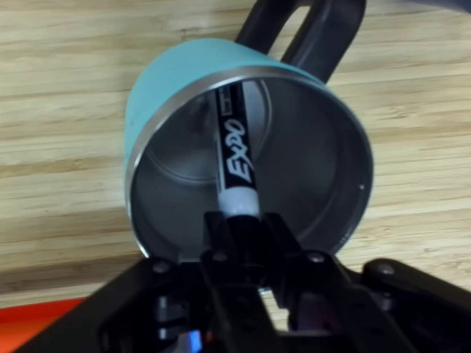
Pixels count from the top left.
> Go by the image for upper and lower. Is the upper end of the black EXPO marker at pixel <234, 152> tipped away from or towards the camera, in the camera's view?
Away
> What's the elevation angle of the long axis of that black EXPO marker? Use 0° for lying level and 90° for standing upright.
56 deg
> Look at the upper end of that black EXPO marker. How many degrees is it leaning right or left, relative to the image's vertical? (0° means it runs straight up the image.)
6 deg left
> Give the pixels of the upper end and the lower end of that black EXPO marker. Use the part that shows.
<227, 84> and <241, 219>
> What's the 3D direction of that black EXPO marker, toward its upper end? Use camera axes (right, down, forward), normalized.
(-0.09, -0.84, 0.53)
